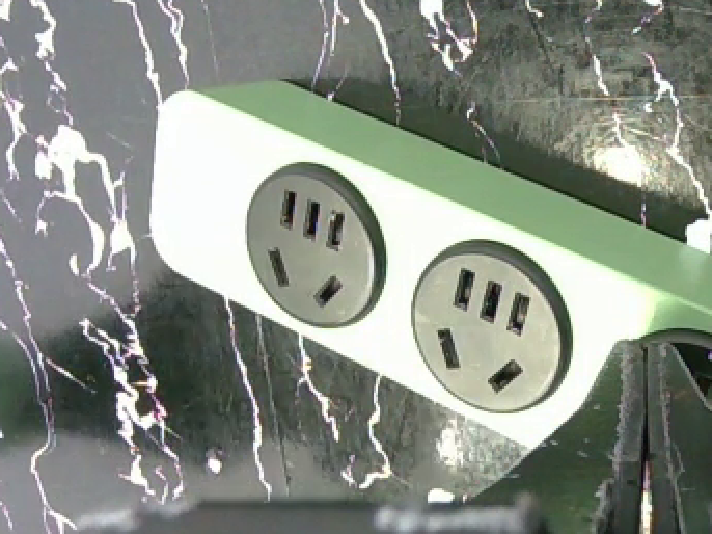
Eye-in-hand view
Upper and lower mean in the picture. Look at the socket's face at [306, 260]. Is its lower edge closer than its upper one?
no
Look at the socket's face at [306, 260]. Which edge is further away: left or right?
left
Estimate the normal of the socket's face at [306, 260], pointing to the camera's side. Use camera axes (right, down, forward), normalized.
(-0.63, 0.26, -0.73)
